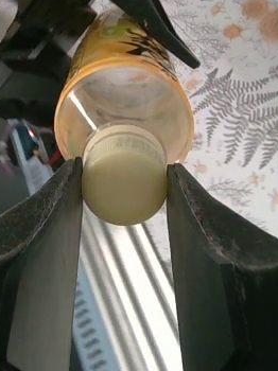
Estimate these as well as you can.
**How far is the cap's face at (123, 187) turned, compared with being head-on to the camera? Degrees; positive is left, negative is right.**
-1

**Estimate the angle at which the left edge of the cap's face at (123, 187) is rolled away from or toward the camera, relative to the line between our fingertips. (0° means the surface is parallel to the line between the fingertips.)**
Toward the camera by 2°.

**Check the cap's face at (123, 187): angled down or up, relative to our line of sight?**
Down.

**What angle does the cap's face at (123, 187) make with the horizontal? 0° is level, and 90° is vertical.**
52°.

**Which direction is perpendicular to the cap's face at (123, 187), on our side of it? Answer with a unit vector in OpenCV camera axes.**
x=0.05, y=0.44, z=-0.90

